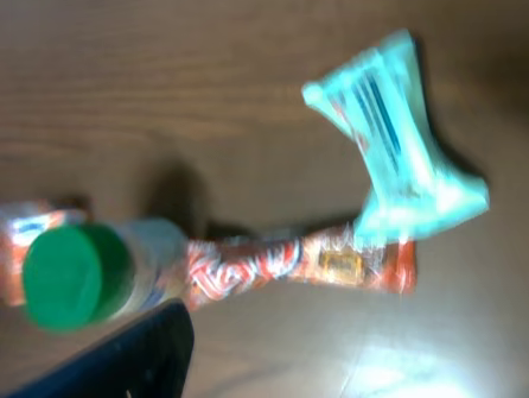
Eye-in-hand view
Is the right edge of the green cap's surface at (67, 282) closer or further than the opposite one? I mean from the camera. closer
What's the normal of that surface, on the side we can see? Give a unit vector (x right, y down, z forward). [-0.46, -0.03, -0.89]
